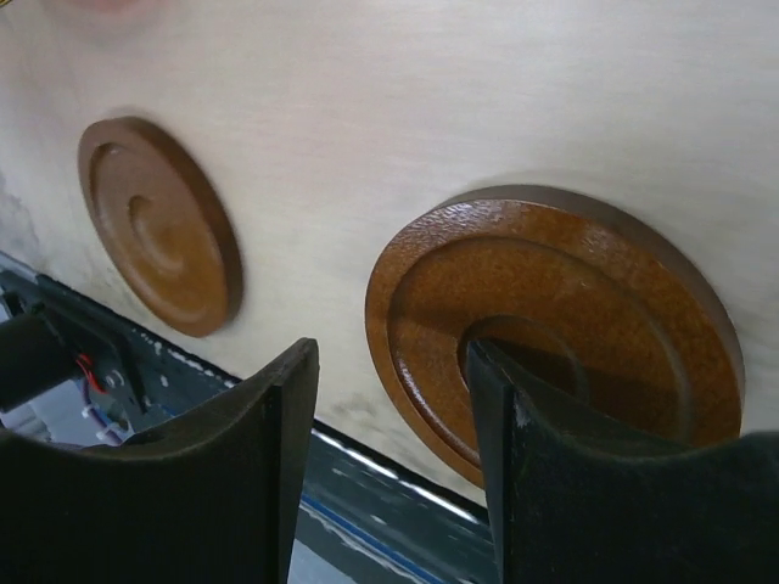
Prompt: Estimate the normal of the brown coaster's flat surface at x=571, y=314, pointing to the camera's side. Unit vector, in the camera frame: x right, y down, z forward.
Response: [-0.58, 0.43, -0.70]

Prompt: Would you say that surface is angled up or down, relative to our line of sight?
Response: down

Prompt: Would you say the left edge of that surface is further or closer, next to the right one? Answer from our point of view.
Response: further

